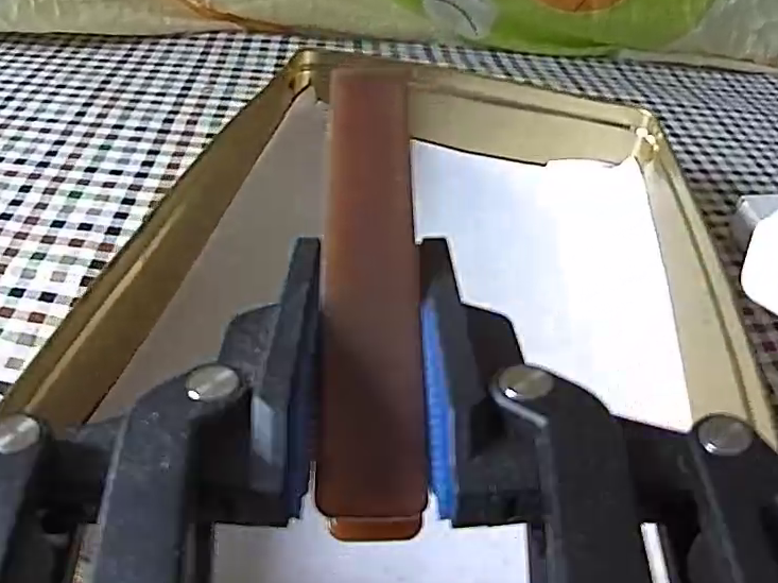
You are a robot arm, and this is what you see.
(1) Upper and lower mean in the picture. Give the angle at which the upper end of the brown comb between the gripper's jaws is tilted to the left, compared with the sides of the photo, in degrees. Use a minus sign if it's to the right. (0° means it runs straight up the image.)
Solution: 1
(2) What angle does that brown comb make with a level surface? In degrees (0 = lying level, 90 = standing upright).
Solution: 22°
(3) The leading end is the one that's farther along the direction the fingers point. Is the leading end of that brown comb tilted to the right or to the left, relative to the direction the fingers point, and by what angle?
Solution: left by 1°
